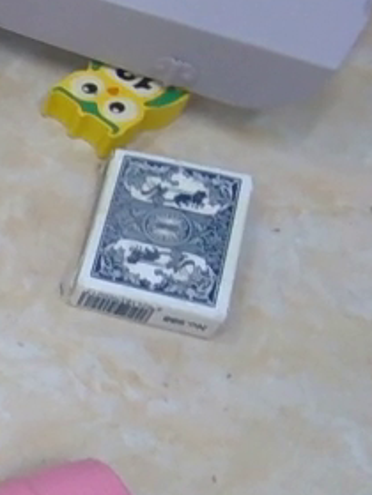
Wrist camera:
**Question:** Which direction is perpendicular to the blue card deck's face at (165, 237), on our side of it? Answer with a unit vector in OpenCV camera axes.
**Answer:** x=0.33, y=-0.56, z=-0.76

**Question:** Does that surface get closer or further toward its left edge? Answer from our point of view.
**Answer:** Closer.

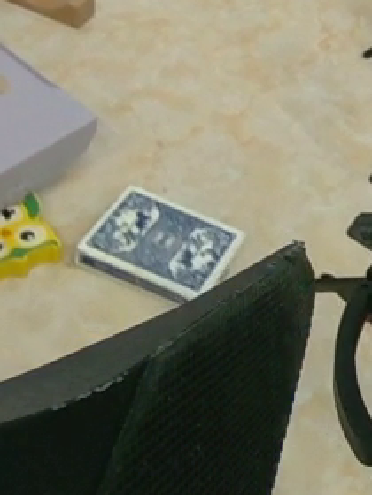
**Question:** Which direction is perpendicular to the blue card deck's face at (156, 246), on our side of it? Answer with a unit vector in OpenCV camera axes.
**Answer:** x=0.05, y=-0.57, z=-0.82

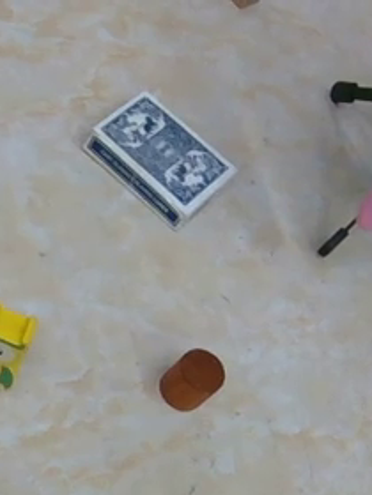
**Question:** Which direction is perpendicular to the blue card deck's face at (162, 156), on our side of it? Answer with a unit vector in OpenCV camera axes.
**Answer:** x=0.42, y=-0.55, z=-0.73

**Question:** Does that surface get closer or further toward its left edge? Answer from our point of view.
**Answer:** Closer.

